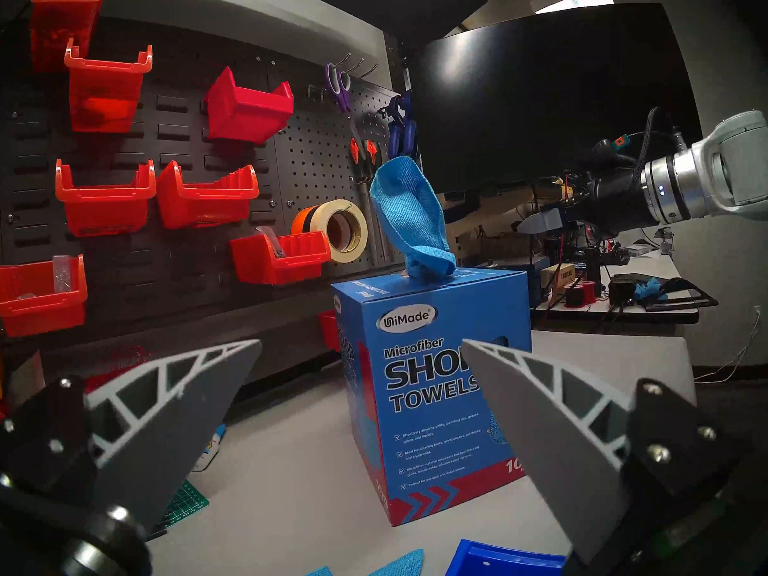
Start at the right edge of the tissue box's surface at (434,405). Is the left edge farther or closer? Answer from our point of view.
Closer
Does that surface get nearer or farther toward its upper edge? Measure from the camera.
Nearer
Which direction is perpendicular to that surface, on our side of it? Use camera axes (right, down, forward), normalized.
[0.29, 0.09, -0.95]
